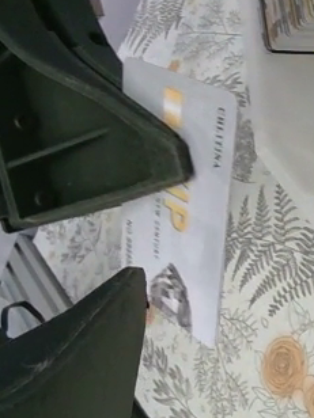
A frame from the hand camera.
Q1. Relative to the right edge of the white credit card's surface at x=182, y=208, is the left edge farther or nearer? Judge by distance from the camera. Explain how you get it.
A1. Normal (right, down, forward): x=-0.79, y=0.22, z=-0.57
Result: Farther.

